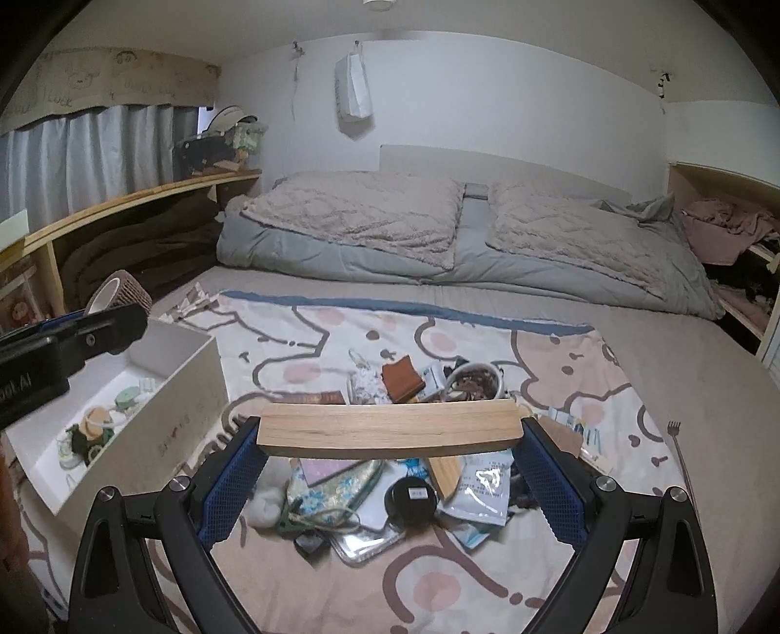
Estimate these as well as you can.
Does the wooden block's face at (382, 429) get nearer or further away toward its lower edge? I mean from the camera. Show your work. Normal (right, down, forward): (0.03, -0.69, -0.72)
Result: Nearer
